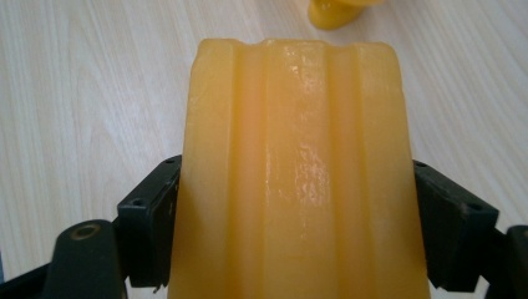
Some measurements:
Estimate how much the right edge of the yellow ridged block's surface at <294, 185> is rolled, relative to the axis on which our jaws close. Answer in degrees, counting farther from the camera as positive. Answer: 0
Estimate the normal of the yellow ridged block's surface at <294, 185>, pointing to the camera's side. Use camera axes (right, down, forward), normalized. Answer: (0.01, -0.26, -0.97)
